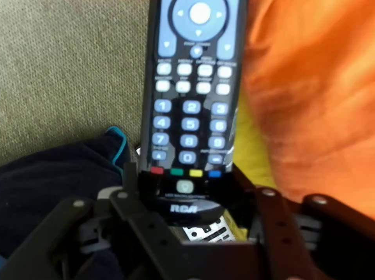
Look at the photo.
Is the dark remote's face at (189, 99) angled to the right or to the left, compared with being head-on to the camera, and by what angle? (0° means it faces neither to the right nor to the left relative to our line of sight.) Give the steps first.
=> Normal (right, down, forward): x=0.16, y=0.20, z=-0.97
Result: to the right by 9 deg
